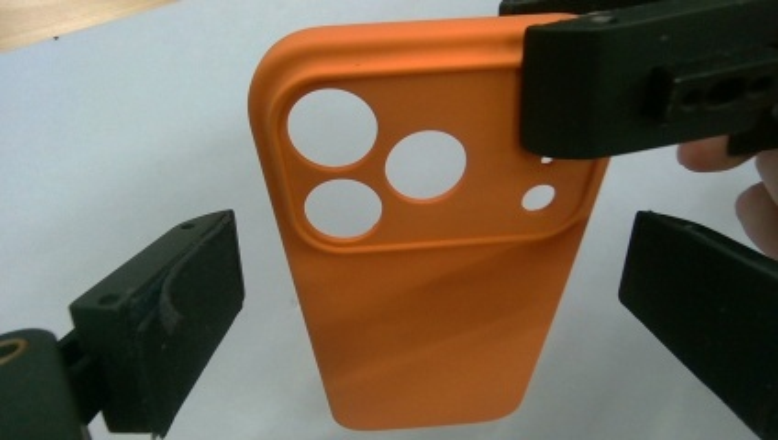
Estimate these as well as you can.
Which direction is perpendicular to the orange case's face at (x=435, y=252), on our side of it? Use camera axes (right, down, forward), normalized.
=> [0.08, 0.64, -0.76]
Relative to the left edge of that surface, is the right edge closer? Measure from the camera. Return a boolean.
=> False
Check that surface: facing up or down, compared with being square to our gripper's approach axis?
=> Down
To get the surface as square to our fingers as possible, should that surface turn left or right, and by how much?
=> Turn it left by 5 degrees
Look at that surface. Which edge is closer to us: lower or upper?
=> Upper
